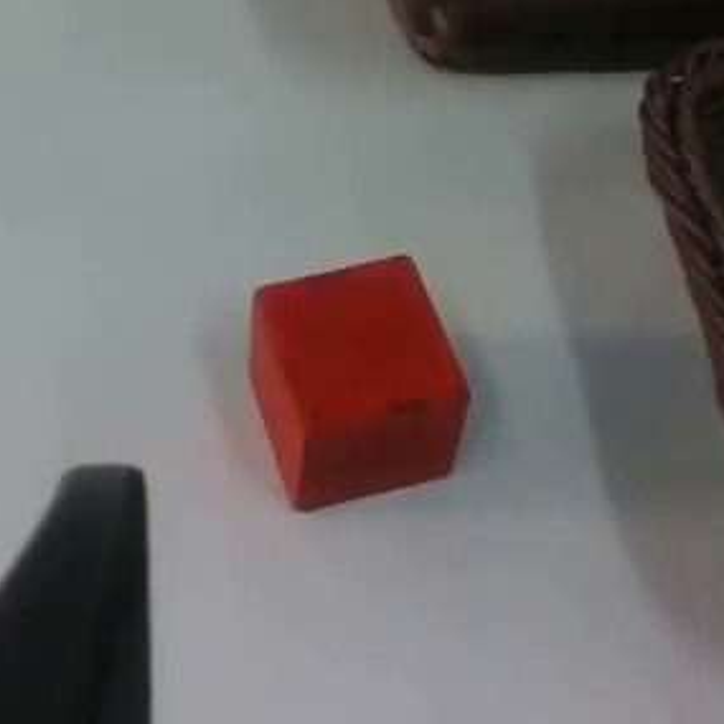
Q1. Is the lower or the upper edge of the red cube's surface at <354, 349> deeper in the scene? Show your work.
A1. Normal (right, down, forward): (0.07, -0.54, -0.84)
Result: The upper edge

